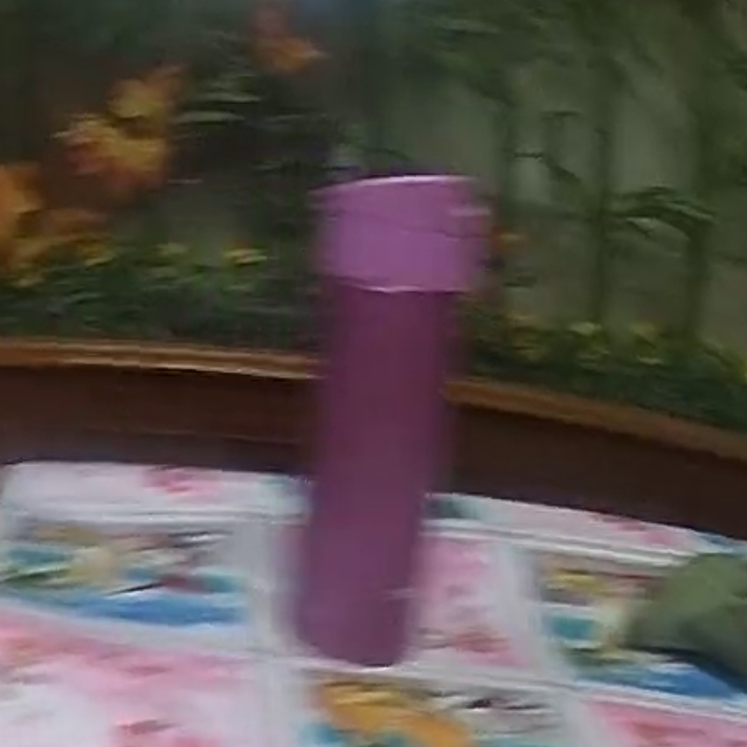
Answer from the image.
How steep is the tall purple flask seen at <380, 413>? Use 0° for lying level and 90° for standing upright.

87 degrees.

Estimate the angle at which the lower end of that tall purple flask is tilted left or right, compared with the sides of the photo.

6 degrees left.

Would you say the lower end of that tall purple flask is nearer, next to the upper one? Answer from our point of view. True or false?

False.

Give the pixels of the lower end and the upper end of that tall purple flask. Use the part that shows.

<347, 661> and <399, 166>

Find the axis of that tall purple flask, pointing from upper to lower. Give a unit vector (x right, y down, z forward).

(-0.13, 0.98, 0.17)

